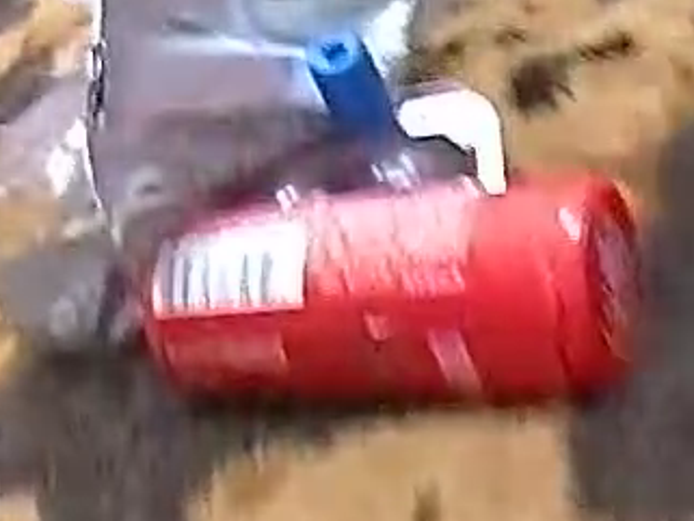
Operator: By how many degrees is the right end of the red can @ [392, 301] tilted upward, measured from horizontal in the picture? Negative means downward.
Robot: 3
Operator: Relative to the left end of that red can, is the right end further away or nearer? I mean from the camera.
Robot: Nearer.
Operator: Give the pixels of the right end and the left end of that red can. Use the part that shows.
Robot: [641, 290] and [144, 319]
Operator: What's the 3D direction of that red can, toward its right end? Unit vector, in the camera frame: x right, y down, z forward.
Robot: x=0.84, y=-0.06, z=-0.54
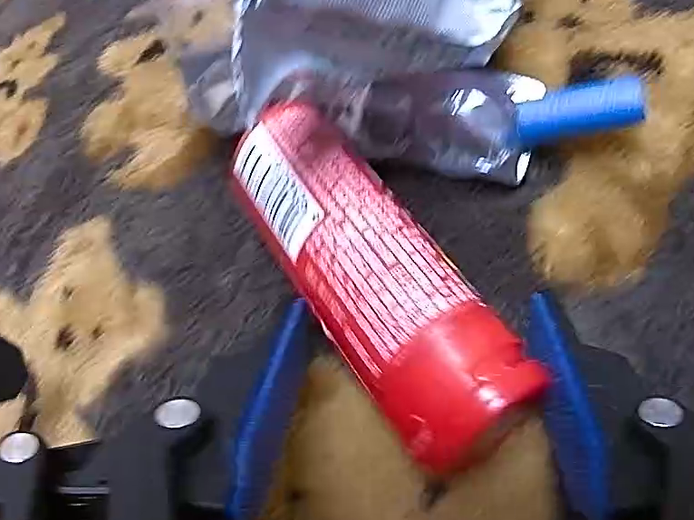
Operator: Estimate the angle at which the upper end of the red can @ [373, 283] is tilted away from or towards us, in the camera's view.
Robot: Away by 28 deg.
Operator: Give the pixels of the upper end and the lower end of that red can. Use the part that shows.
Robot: [255, 117] and [497, 444]
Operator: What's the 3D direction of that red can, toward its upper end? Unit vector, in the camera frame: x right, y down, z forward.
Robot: x=-0.51, y=-0.72, z=0.47
